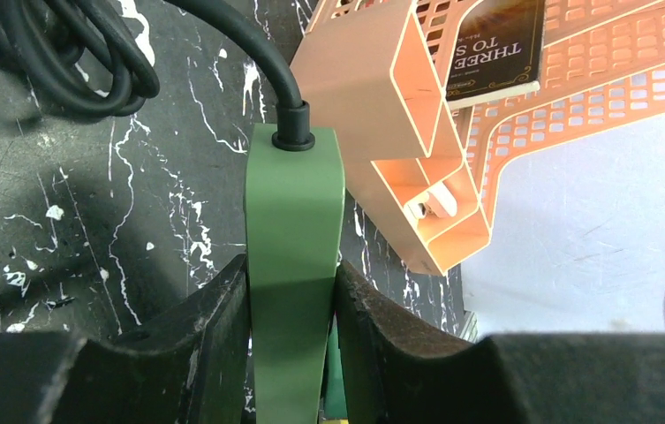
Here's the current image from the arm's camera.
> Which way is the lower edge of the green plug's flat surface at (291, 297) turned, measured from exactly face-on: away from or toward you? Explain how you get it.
Normal (right, down, forward): [0.07, 0.53, -0.84]
Result: away from me
